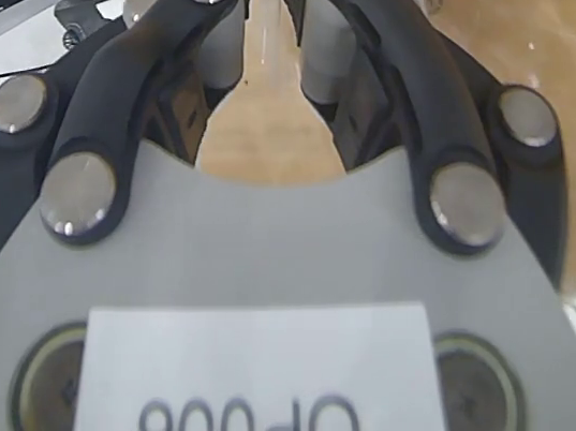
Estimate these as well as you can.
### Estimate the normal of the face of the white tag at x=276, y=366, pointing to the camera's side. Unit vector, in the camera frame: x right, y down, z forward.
[0.04, -0.19, -0.98]

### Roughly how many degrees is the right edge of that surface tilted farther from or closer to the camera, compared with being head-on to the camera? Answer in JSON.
{"direction": "farther", "degrees": 1}

